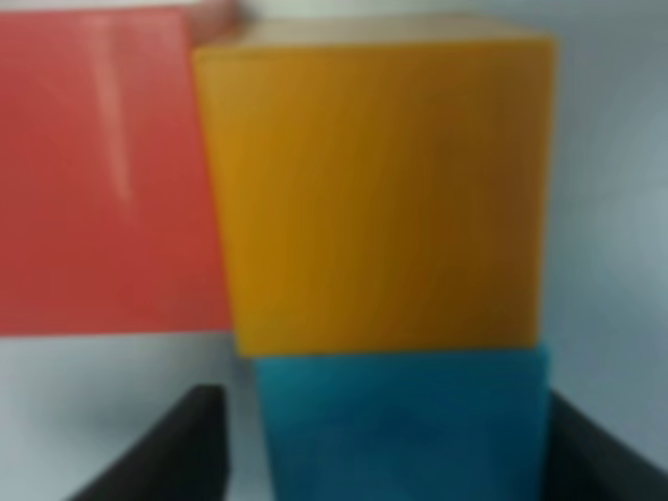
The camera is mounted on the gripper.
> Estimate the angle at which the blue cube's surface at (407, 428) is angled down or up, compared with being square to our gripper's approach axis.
2° down
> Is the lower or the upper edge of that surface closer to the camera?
Upper
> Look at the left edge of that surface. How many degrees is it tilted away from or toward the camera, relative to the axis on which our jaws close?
1° away
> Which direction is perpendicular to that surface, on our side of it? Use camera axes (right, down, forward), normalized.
(0.00, 0.41, -0.91)
